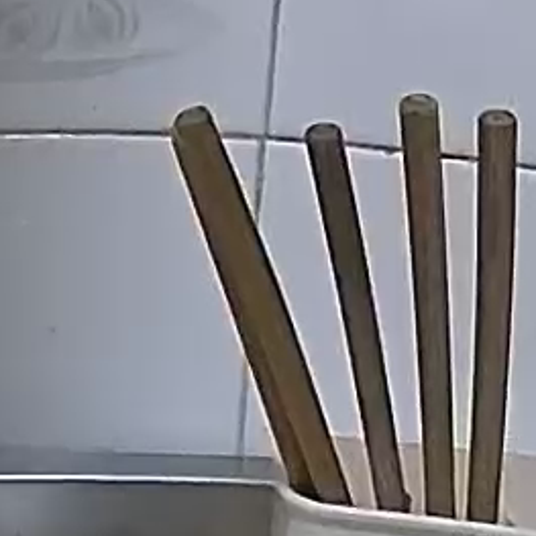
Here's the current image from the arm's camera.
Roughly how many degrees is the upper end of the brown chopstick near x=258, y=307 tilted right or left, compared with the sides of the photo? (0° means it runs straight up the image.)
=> Left by 19°
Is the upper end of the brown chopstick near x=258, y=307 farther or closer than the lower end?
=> Closer
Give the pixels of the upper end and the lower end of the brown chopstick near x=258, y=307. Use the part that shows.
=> x=185, y=109 and x=326, y=508
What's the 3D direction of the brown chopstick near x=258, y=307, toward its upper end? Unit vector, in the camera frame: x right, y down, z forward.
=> [-0.27, -0.83, -0.48]
